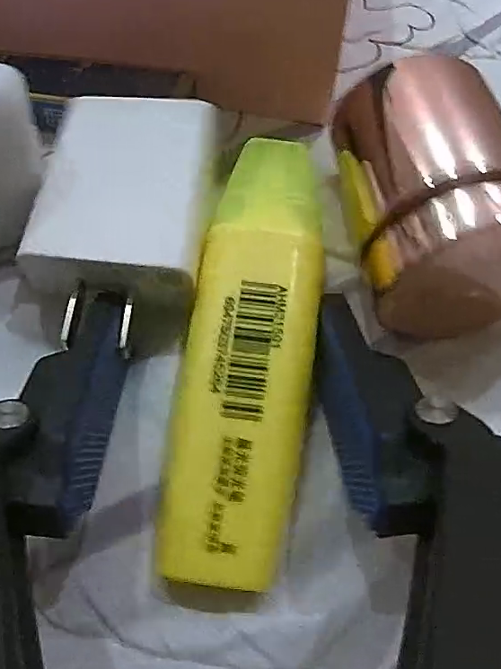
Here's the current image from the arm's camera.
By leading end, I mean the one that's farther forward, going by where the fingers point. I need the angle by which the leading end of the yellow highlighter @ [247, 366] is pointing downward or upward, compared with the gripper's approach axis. up by 40 degrees
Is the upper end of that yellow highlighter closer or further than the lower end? further
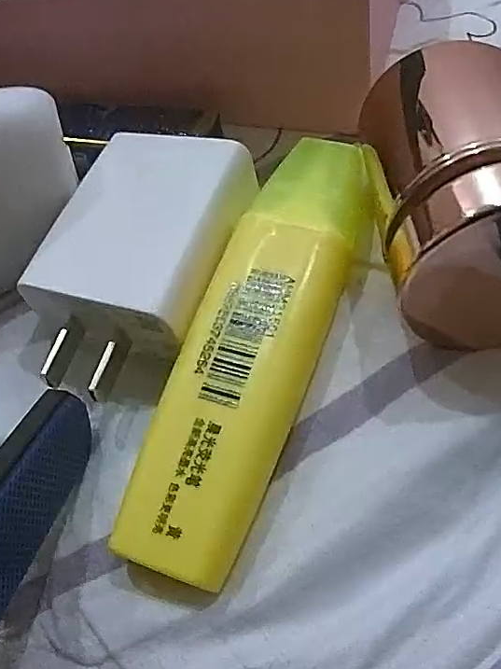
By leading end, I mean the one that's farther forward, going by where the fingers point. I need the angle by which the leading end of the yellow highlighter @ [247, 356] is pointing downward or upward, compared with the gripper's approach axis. up by 41 degrees
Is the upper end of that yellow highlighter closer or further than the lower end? further
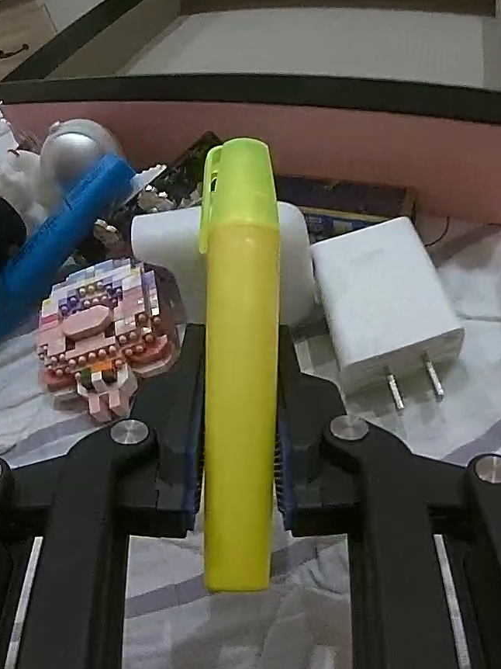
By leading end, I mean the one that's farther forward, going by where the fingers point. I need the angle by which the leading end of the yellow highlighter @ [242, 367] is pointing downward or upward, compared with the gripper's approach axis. up by 53 degrees
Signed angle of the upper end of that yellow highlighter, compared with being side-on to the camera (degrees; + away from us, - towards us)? 6
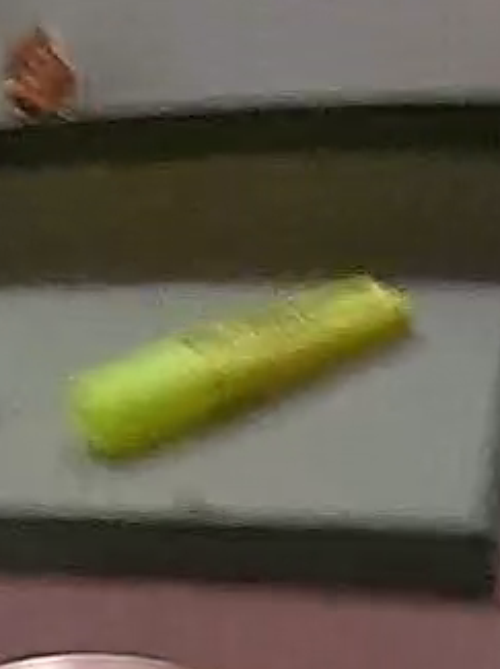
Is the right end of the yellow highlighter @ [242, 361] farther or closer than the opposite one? farther
